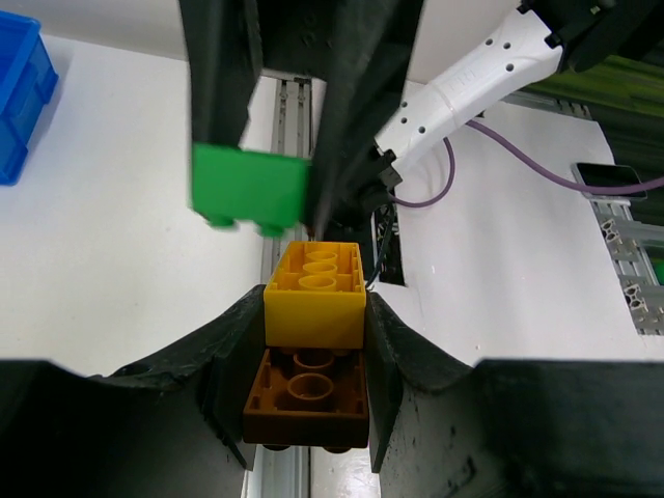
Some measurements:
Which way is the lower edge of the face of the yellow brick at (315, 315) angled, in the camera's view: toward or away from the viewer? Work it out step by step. Normal (right, down, forward): (-0.06, 0.18, -0.98)
Result: Away
